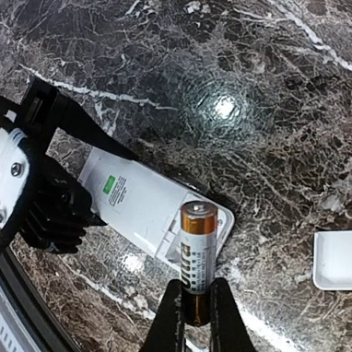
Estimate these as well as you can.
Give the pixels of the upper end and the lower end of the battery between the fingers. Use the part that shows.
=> (198, 201) and (195, 325)
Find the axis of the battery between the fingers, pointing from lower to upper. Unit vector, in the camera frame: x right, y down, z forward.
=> x=0.01, y=-0.96, z=-0.29
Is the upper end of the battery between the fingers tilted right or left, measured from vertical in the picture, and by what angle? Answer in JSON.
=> {"direction": "right", "degrees": 2}
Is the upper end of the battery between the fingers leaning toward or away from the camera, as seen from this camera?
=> toward
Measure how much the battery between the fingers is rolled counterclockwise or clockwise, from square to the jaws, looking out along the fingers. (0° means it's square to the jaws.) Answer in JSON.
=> {"direction": "clockwise", "degrees": 2}
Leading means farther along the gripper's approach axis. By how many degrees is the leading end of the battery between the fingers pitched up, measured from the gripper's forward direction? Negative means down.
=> 73
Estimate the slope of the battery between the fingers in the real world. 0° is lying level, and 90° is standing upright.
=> 21°
